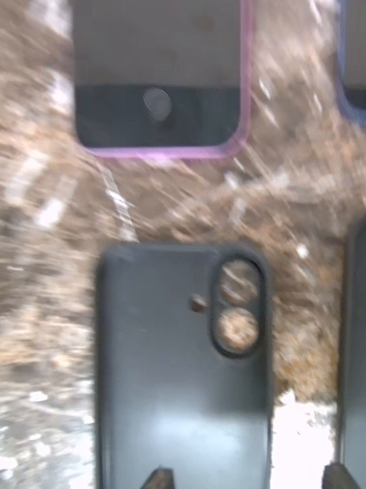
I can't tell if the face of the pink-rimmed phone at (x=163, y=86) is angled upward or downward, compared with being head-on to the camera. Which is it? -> up
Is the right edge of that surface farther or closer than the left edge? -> closer
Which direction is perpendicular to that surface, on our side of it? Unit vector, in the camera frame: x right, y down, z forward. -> (-0.26, -0.08, -0.96)
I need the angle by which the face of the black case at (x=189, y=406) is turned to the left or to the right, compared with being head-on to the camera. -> 13° left
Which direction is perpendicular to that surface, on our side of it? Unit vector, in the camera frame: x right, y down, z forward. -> (-0.25, -0.06, -0.97)
